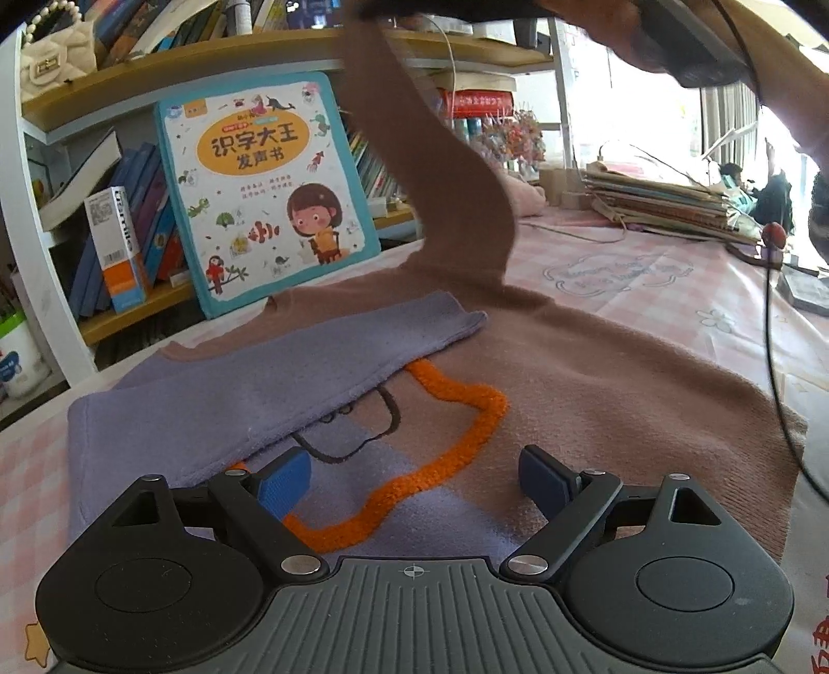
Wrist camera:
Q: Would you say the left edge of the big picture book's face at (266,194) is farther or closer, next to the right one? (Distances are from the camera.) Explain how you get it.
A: Normal (right, down, forward): x=0.56, y=0.05, z=-0.82
Result: Closer
